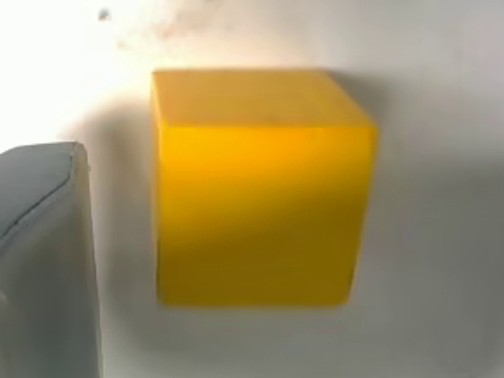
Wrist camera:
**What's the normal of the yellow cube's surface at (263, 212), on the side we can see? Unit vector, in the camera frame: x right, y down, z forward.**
x=0.18, y=0.36, z=-0.92

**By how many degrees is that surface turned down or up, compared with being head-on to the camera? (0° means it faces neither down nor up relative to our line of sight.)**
23 degrees down

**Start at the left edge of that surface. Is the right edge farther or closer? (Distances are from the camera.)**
farther

